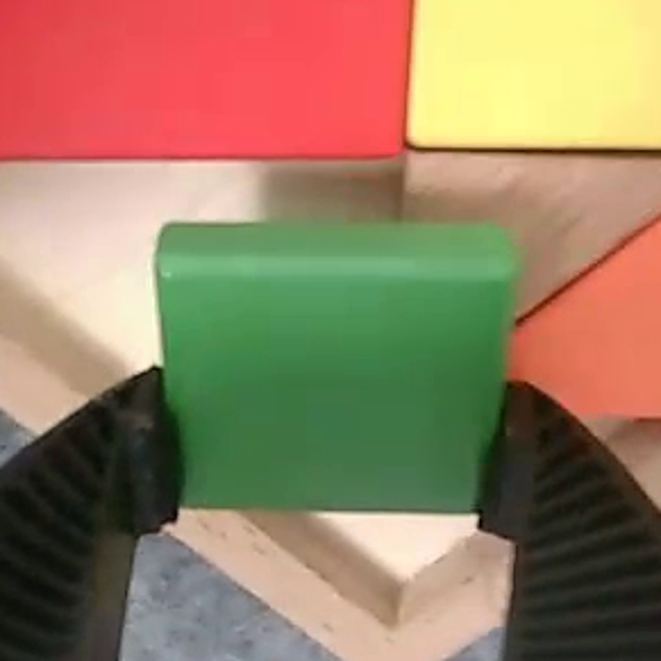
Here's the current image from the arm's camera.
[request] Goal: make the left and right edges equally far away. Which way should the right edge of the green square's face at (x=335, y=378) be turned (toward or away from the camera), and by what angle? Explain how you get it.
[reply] Normal (right, down, forward): [-0.06, 0.57, -0.82]
Result: Turn it 4° away from the camera
